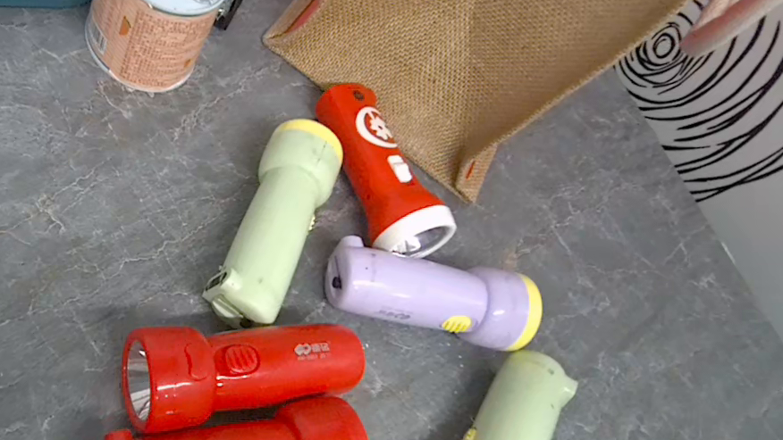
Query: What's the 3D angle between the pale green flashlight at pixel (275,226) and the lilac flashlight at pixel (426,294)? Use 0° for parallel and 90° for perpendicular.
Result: 72°.
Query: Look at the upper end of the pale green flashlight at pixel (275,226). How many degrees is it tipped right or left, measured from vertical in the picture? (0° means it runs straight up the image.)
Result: Right by 22°.
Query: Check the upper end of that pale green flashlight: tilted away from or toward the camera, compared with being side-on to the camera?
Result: Away.
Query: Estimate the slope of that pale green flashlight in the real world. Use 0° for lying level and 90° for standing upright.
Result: 4°.
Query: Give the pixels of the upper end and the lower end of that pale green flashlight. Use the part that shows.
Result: (317,121) and (234,326)
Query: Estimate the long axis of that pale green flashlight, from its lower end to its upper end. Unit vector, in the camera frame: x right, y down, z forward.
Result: [0.21, -0.75, 0.63]
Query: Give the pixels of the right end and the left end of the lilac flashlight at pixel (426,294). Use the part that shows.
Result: (540,321) and (326,270)
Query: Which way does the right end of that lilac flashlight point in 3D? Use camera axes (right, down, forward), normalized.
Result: [0.85, 0.23, 0.48]
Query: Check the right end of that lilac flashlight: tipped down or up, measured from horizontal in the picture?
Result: Down.
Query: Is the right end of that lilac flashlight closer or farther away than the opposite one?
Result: Farther away.
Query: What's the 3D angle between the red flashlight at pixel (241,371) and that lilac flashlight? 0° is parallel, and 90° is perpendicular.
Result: 20°.
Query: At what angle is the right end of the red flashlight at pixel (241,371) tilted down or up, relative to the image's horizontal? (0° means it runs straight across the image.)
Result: Up by 9°.
